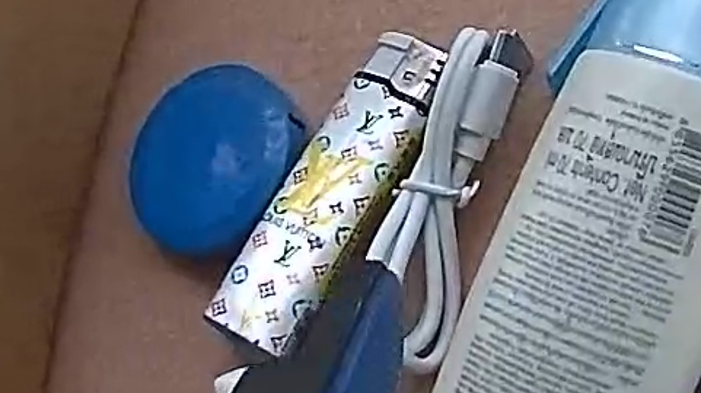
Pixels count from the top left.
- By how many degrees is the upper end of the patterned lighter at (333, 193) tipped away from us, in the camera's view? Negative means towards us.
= 14
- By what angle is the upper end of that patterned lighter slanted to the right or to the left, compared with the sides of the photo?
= to the right by 31°
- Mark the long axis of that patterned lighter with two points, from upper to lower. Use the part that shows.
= (426, 43) and (243, 343)
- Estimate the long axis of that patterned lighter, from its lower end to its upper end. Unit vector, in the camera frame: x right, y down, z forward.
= (0.50, -0.83, 0.24)
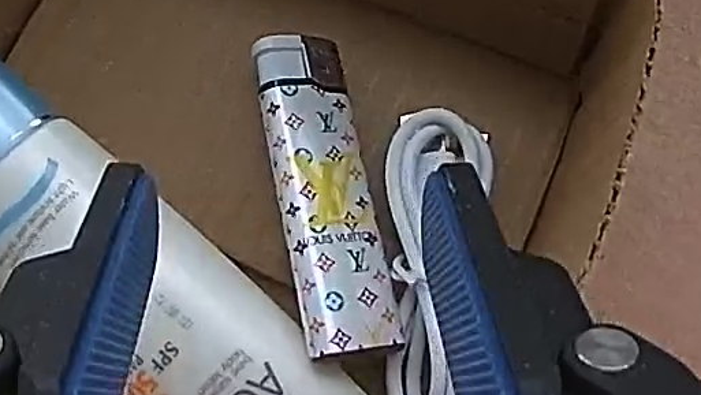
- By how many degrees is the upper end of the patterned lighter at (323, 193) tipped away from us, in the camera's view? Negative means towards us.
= 20
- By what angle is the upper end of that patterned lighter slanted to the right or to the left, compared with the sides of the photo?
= to the left by 12°
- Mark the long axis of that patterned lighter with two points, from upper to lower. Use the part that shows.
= (288, 30) and (359, 354)
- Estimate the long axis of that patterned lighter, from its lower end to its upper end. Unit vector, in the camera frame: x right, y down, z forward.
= (-0.22, -0.92, 0.31)
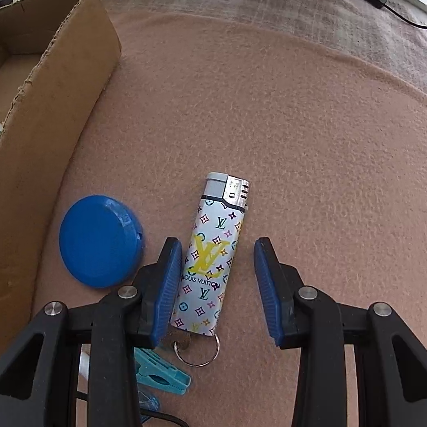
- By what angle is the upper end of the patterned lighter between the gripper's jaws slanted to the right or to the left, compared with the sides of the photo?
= to the right by 14°
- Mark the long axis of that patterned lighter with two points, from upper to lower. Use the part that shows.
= (230, 175) and (186, 348)
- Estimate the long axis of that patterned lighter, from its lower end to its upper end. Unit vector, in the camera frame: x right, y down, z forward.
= (0.25, -0.97, 0.07)
